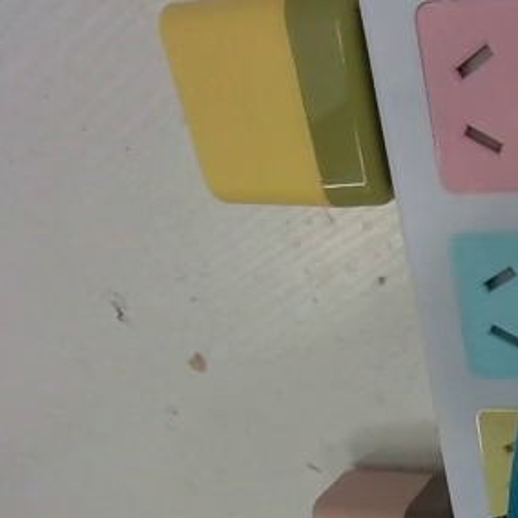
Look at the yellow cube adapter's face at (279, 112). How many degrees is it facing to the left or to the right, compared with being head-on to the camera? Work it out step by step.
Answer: Normal (right, down, forward): [-0.60, 0.32, -0.73]
Result: 36 degrees to the left.
